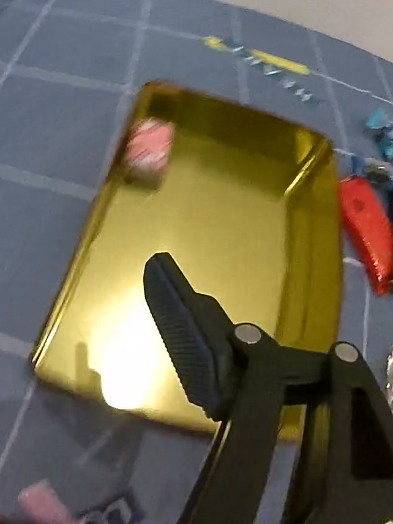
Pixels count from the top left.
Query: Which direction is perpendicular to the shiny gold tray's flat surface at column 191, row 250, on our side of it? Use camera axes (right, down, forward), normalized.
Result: x=0.31, y=-0.37, z=-0.87
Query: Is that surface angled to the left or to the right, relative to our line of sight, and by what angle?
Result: To the right by 19 degrees
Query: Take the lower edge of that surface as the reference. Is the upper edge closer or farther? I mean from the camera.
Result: Farther
